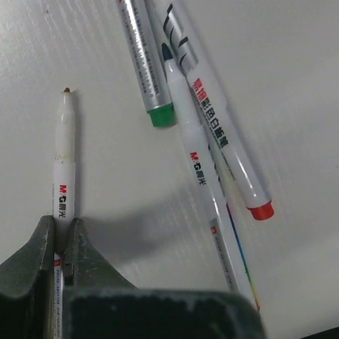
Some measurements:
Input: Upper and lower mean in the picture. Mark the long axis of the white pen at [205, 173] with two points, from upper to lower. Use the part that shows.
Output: [163, 43] and [247, 310]
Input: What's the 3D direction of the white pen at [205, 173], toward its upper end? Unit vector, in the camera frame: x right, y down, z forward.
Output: x=-0.31, y=-0.91, z=-0.28
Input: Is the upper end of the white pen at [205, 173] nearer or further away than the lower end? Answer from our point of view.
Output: Nearer.
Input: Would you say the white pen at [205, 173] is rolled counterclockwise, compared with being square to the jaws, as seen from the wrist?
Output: Yep.
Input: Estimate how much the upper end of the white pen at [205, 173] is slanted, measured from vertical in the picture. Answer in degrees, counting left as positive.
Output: 17
